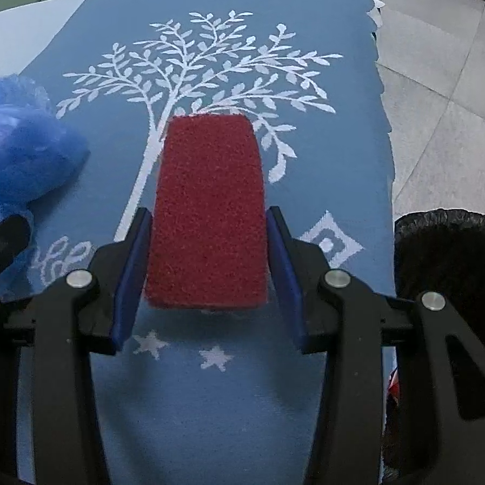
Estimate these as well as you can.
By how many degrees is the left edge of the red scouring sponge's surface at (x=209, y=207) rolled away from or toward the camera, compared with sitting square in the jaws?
5° away
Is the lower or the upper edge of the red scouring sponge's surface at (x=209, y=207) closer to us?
lower
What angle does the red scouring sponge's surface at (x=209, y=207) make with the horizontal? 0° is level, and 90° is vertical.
6°
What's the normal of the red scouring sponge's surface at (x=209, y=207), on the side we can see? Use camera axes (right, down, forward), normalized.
(0.00, -0.33, -0.95)
